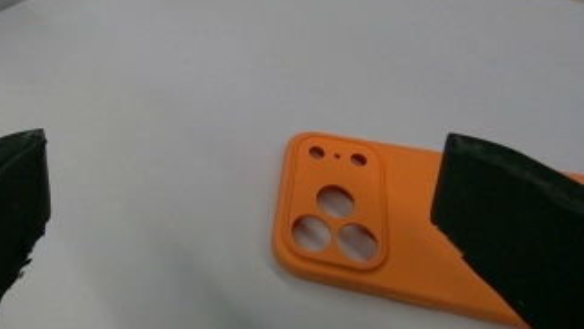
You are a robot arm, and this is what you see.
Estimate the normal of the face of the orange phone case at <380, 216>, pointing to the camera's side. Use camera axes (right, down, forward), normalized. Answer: x=0.12, y=-0.56, z=-0.82
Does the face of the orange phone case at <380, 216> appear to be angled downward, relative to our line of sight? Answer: nope
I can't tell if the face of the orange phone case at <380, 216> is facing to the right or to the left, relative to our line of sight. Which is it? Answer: to the right
